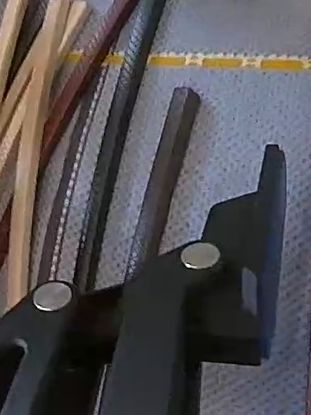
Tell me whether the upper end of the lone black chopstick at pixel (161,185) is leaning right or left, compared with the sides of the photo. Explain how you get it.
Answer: Ends: upper (189,88); lower (136,283)
Result: Right
